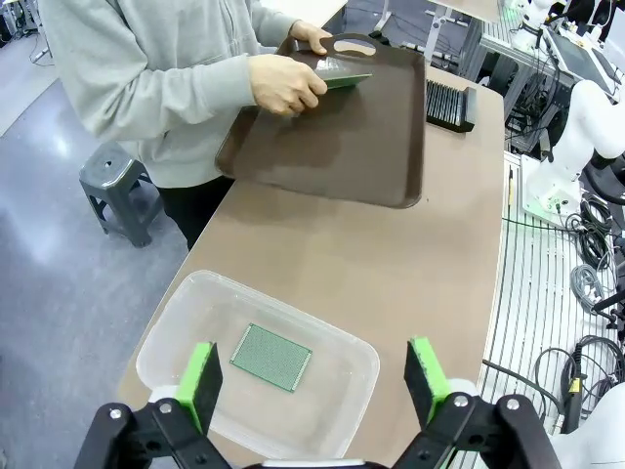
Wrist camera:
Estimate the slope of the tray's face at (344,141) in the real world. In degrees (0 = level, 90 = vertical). 8 degrees.
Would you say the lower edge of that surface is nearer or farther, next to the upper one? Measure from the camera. Nearer.
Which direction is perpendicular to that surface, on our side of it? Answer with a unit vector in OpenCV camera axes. [-0.07, -0.46, -0.89]
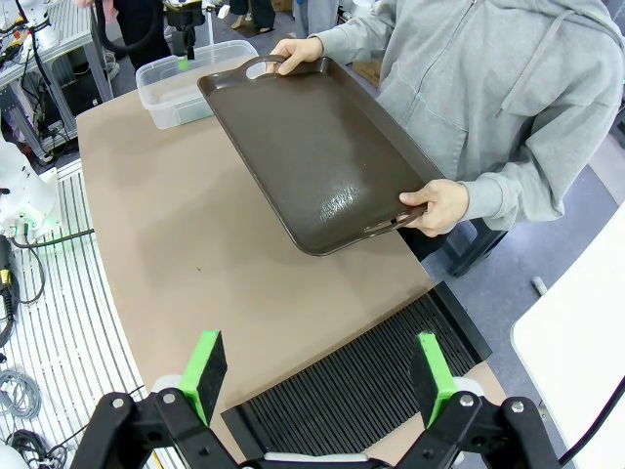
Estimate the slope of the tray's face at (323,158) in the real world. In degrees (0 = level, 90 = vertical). 7 degrees.
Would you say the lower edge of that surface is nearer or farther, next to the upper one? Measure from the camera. Nearer.
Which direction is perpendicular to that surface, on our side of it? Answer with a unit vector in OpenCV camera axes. [0.20, -0.49, -0.85]
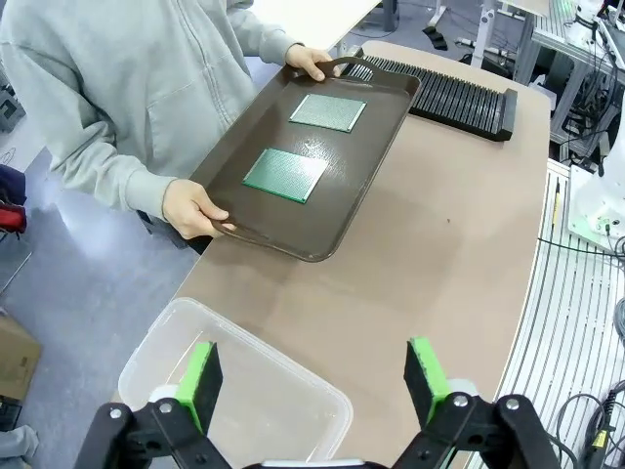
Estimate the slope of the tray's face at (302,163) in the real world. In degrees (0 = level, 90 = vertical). 9 degrees.
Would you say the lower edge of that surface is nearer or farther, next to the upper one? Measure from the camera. Nearer.
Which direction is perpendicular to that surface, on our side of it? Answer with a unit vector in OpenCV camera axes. [-0.24, -0.49, -0.84]
